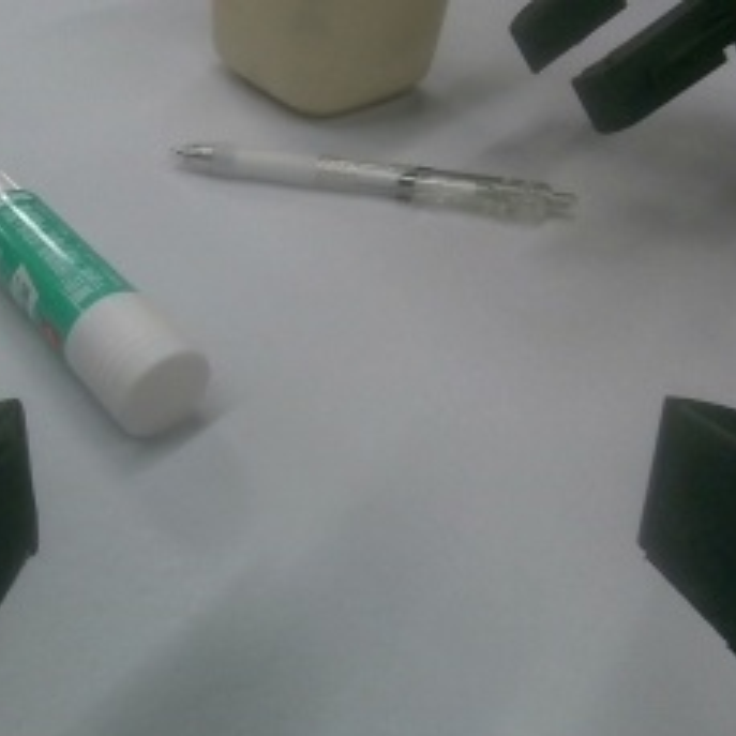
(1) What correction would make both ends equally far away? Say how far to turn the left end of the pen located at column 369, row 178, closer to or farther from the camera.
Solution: Turn it 7° farther from the camera.
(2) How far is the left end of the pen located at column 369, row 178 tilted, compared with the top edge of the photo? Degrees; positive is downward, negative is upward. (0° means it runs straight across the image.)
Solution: -7
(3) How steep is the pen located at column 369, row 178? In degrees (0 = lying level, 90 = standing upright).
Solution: 1°.
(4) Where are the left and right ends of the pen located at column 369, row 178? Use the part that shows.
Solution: column 174, row 154 and column 573, row 205
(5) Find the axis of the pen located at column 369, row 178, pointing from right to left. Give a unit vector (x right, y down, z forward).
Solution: x=-0.98, y=-0.12, z=-0.16
